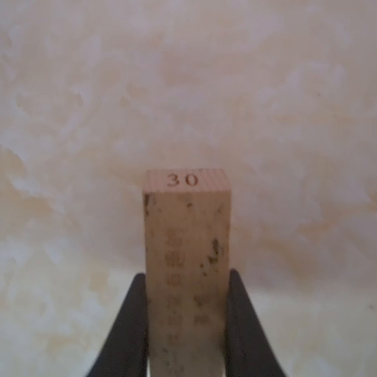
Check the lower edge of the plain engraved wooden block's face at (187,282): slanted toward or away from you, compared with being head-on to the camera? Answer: away
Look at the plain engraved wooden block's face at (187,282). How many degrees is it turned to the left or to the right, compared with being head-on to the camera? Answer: 5 degrees right
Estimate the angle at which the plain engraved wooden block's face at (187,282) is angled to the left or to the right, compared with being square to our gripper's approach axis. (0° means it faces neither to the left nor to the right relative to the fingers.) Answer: 3 degrees right
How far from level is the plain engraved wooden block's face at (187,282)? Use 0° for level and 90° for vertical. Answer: 19 degrees
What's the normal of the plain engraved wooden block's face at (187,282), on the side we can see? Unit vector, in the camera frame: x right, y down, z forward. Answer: (0.08, 0.35, -0.93)
